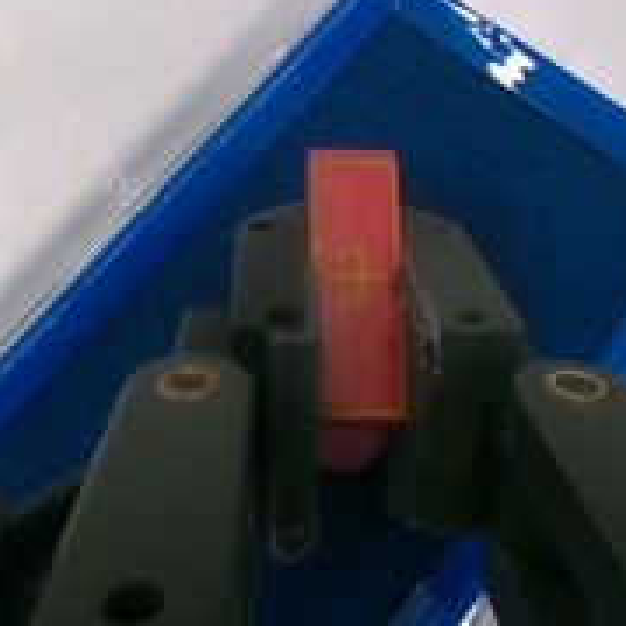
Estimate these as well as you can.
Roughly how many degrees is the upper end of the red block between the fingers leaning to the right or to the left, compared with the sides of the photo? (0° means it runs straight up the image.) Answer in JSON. {"direction": "left", "degrees": 4}
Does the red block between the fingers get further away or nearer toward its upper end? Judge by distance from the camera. Further away
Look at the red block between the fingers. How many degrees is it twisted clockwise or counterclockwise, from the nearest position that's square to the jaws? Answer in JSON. {"direction": "CCW", "degrees": 3}
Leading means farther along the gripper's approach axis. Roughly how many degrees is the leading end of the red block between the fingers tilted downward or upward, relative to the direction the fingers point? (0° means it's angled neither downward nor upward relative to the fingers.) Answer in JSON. {"direction": "up", "degrees": 59}
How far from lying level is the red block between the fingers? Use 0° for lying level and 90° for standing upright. 2 degrees
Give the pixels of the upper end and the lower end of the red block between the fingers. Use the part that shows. x=349, y=150 and x=369, y=466
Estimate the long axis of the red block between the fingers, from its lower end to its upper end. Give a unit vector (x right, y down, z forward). [-0.05, -0.96, 0.28]
